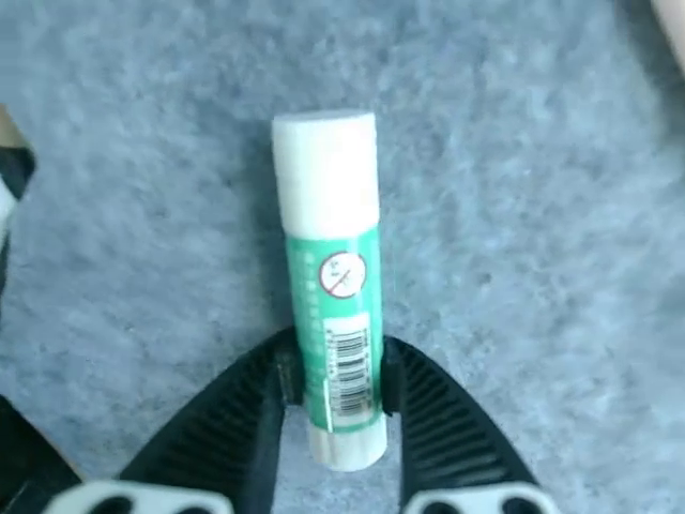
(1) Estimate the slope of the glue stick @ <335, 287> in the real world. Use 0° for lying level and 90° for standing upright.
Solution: 0 degrees
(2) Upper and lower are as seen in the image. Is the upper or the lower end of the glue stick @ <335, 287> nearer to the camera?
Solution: the upper end
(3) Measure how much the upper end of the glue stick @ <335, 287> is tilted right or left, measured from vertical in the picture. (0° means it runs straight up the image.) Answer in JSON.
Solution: {"direction": "left", "degrees": 4}
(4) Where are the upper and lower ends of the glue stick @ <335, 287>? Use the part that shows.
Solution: <322, 111> and <348, 471>
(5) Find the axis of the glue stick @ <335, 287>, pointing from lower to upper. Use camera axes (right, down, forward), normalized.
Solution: [-0.06, -0.92, -0.39]
